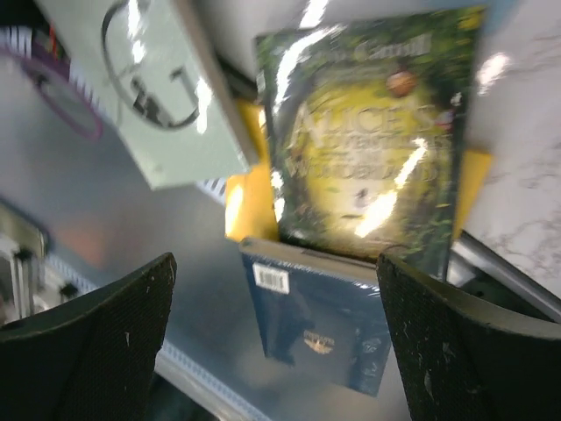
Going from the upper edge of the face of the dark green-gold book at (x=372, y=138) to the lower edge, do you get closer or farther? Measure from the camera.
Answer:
Farther.
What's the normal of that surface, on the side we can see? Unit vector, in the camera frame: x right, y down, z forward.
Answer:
x=-0.36, y=0.44, z=-0.82
